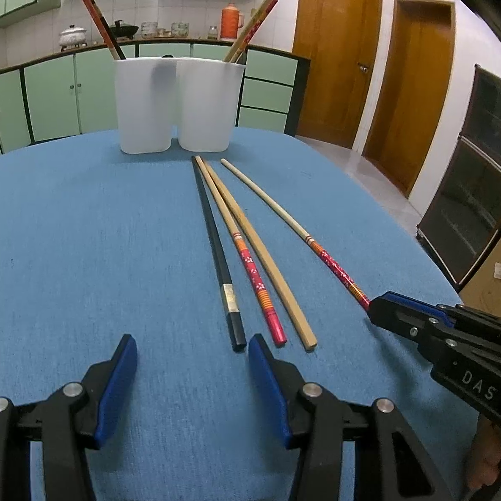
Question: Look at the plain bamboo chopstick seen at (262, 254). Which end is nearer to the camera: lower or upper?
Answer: the lower end

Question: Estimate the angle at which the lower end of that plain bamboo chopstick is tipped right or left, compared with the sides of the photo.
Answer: right by 30 deg

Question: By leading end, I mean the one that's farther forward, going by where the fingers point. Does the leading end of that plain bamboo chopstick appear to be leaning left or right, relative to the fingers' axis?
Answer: left

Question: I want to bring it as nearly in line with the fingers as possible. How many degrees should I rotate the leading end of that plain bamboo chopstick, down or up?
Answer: turn it down by 34 deg

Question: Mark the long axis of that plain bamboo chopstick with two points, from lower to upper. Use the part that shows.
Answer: (313, 349) and (204, 163)

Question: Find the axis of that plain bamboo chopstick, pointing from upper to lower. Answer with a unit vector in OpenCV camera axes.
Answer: x=0.38, y=0.67, z=-0.64

